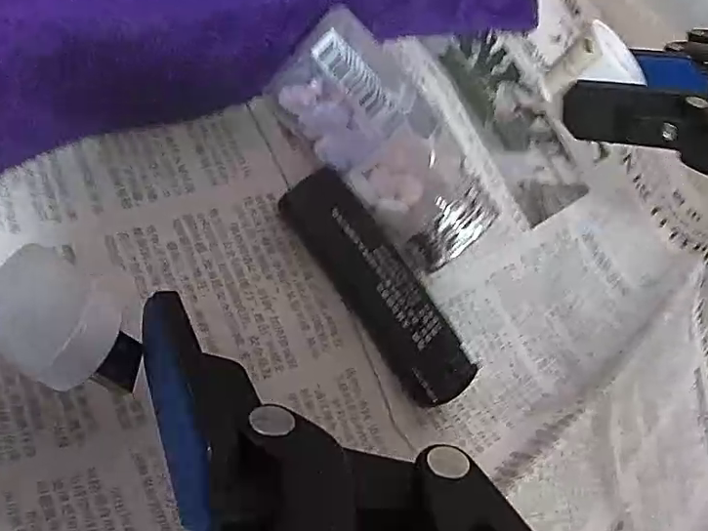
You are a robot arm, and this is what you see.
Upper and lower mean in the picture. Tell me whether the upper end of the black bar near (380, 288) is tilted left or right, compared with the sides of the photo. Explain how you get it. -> Ends: upper (305, 176); lower (449, 403)
Result: left
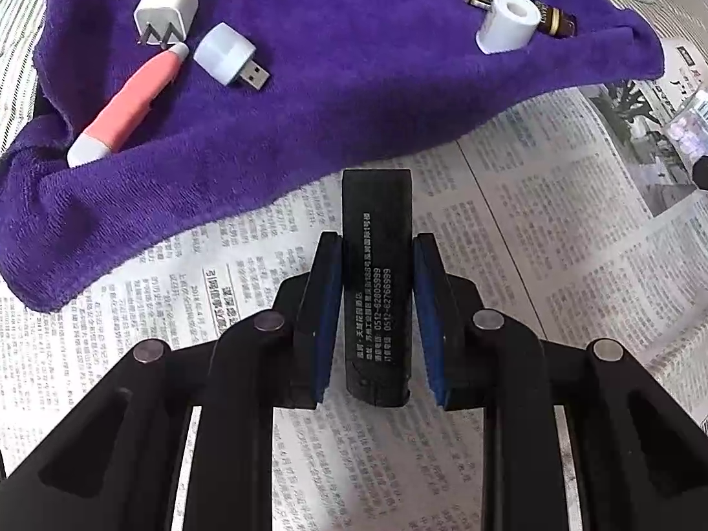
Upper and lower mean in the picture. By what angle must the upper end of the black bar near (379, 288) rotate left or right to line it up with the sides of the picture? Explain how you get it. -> Ends: upper (382, 168); lower (375, 407)
Result: turn it 2° left
